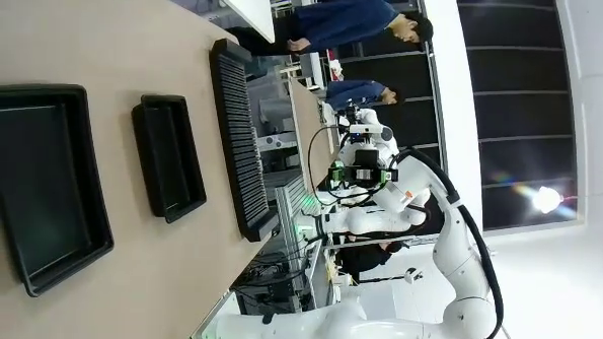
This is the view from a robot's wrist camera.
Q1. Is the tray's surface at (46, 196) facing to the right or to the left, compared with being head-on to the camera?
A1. To the right.

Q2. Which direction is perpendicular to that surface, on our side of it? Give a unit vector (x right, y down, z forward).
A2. [0.97, -0.13, -0.19]

